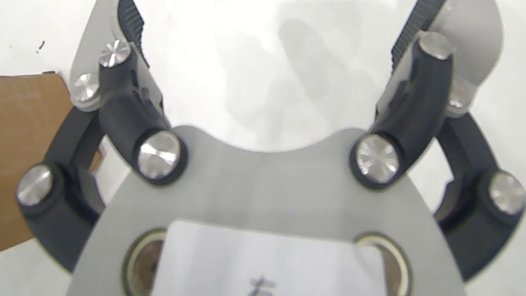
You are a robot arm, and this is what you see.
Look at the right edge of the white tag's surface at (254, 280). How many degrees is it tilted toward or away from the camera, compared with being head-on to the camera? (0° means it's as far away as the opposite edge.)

Toward by 2°

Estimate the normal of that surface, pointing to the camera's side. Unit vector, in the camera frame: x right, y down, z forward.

x=0.00, y=-0.26, z=-0.96

